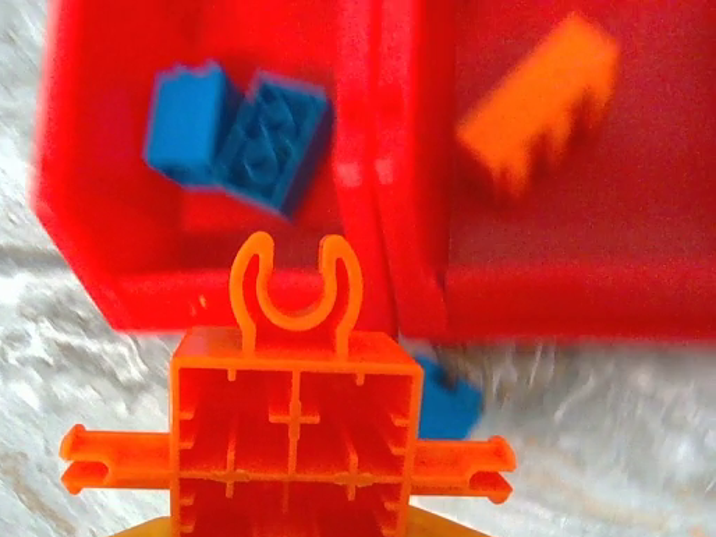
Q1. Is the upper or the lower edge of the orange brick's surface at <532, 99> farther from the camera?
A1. Upper

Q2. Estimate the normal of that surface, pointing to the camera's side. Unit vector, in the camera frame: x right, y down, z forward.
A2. (-0.25, -0.20, -0.95)

